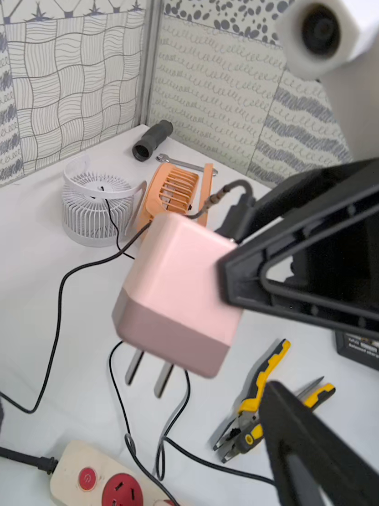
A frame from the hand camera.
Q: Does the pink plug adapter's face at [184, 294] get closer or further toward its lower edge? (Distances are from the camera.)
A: further
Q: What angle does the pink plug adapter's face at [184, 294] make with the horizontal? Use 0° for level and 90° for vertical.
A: 49°
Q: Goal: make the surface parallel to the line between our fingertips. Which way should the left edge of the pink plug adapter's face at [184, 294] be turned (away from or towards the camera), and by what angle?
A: turn it away from the camera by 8°
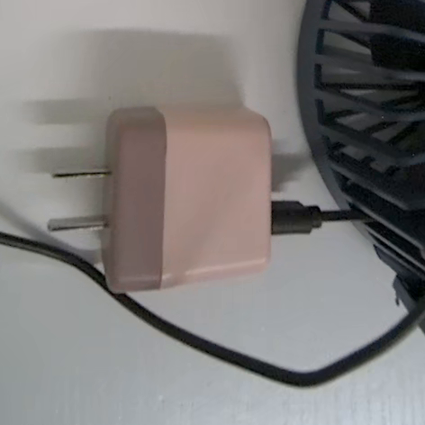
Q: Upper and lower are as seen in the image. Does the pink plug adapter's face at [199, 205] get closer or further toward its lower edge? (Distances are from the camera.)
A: further
